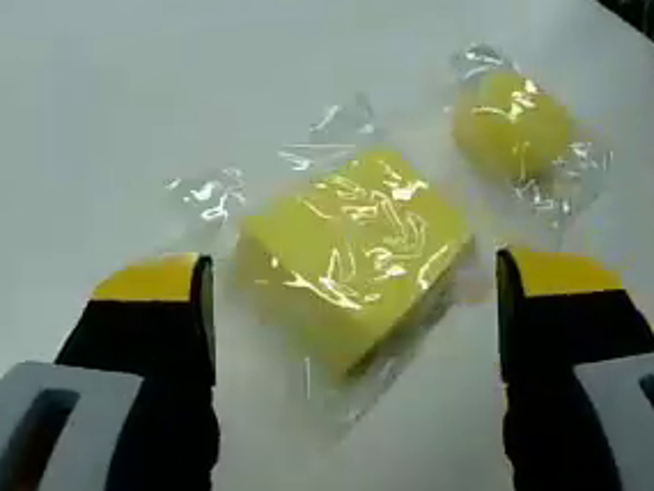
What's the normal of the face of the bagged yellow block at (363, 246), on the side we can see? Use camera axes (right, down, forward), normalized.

x=0.27, y=-0.50, z=-0.82

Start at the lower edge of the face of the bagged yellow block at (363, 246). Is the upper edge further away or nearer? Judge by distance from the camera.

Further away

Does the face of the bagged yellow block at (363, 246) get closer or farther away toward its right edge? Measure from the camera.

Farther away

